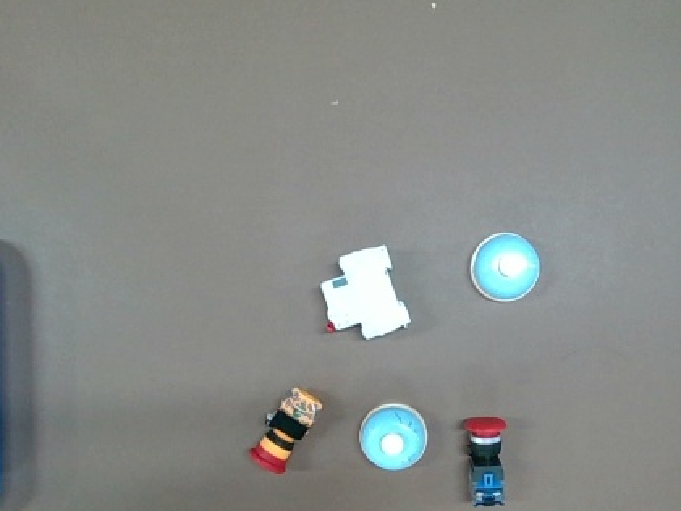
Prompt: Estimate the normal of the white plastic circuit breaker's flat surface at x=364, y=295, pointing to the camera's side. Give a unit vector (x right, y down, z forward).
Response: [-0.12, -0.08, -0.99]

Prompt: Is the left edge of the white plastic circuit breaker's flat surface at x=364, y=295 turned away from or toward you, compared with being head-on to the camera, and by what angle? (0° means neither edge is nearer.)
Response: 5 degrees away.

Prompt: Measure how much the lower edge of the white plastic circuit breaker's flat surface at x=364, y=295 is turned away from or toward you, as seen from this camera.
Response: 1 degree toward.

